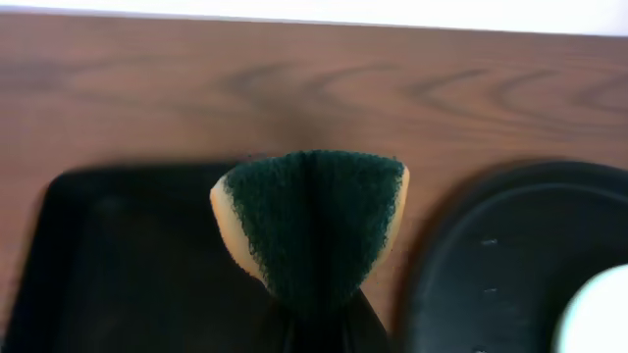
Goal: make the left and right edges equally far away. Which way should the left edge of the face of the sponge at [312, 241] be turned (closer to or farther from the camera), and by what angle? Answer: turn it 2° closer to the camera
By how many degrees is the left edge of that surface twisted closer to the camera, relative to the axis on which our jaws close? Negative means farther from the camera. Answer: -1
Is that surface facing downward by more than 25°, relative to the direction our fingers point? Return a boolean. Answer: false
